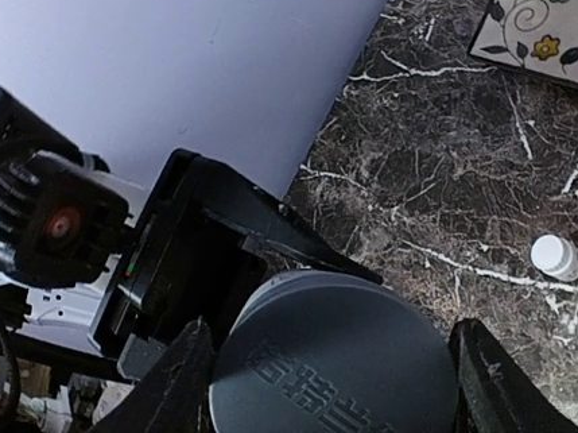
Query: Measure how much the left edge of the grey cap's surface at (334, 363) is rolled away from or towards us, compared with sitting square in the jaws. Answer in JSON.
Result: {"direction": "towards", "degrees": 2}
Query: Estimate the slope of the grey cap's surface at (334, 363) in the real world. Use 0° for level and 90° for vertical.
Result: 49 degrees
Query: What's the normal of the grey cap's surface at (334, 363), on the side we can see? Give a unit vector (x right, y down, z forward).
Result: (-0.06, -0.14, -0.99)
